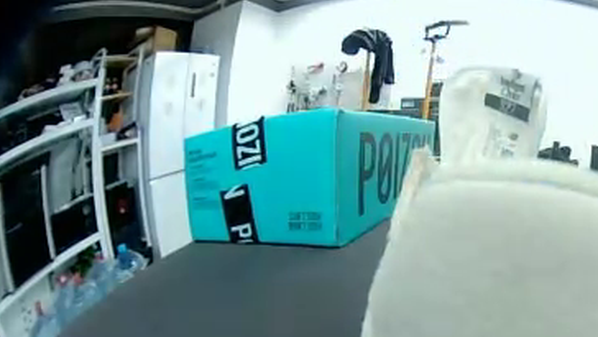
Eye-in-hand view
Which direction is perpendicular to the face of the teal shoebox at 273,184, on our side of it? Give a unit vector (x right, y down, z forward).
(-0.57, 0.11, -0.82)
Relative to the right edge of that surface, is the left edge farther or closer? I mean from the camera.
farther
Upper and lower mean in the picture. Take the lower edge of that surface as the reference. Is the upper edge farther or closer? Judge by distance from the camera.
closer
